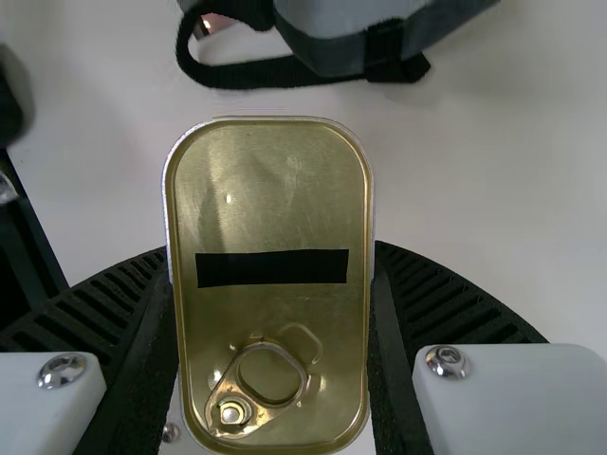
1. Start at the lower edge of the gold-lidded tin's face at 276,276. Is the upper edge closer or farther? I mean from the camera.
closer
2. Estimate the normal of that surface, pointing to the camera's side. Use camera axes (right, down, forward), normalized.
(0.03, 0.10, -0.99)
